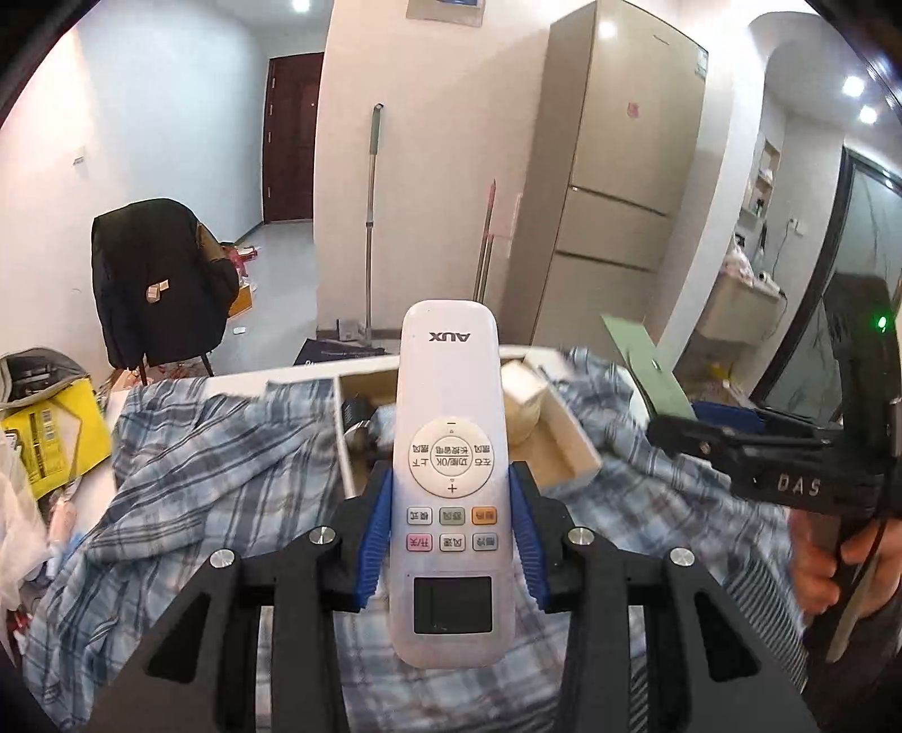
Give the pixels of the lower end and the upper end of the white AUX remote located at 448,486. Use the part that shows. 453,668 and 445,300
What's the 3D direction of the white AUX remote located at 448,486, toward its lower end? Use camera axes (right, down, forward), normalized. [0.02, 0.86, -0.52]
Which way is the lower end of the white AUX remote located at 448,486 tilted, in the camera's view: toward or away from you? Toward me.
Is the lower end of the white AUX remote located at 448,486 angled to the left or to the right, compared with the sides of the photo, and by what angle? To the right by 1°.
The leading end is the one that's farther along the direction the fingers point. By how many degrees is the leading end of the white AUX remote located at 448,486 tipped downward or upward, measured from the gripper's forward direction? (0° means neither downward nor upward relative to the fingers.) Upward by 46°.
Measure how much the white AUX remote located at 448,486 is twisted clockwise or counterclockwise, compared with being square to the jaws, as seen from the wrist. Counterclockwise by 2°.
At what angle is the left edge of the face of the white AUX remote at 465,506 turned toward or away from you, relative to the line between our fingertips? Toward me by 2°.
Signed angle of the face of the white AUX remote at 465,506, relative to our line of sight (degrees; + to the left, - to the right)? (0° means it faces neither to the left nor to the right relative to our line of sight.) -5
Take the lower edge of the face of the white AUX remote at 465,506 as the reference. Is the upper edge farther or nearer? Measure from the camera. Farther.
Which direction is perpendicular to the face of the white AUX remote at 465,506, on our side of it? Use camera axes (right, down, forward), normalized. [0.04, -0.52, -0.85]
